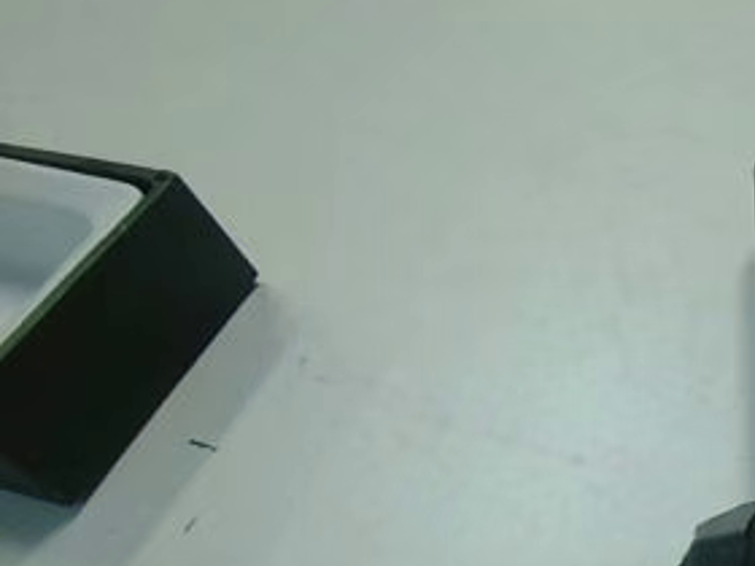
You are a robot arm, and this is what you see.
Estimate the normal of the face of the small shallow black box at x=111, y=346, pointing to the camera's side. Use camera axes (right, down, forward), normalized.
[0.74, 0.07, -0.67]

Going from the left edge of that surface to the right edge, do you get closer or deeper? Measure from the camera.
Deeper

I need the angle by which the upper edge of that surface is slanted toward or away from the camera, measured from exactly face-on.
Toward the camera by 6°

